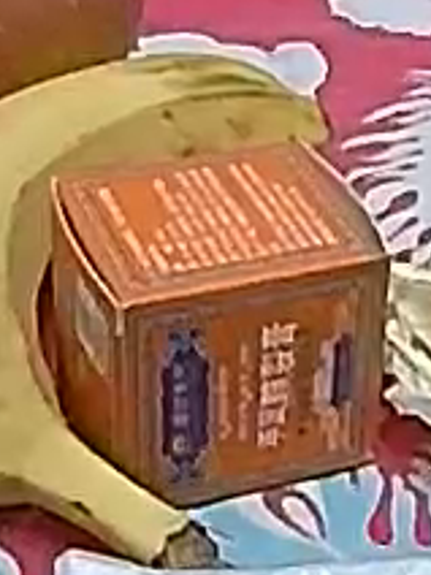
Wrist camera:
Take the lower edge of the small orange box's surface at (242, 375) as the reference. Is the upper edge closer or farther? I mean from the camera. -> Closer.
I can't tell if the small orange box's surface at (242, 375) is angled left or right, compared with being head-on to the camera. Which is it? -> Right.
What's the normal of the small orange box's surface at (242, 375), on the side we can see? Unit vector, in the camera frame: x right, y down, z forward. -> (0.33, 0.51, -0.79)
